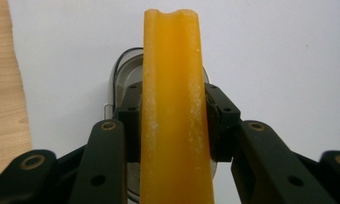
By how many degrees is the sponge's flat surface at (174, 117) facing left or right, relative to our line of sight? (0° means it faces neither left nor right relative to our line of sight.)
4 degrees right
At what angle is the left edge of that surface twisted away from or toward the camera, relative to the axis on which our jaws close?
1 degree away
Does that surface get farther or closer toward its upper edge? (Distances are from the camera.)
farther
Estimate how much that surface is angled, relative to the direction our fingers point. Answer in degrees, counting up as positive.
33
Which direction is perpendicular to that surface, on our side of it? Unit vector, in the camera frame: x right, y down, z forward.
x=0.04, y=-0.27, z=-0.96
